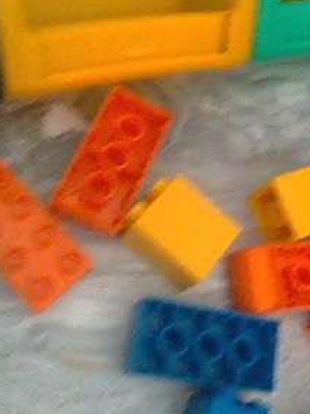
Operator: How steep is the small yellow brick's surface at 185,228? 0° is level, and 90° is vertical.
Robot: 2°
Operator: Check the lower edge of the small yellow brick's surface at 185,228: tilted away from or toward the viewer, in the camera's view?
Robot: Toward
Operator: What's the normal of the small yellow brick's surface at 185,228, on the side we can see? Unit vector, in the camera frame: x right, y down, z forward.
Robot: (0.23, -0.26, -0.94)
